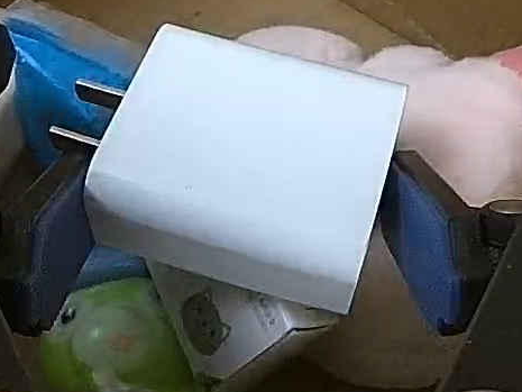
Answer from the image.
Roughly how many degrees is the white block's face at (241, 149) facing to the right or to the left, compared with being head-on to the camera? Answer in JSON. {"direction": "left", "degrees": 1}
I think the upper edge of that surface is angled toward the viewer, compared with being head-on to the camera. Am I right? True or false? false
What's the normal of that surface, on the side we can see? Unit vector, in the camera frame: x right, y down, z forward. (0.00, -0.48, -0.88)
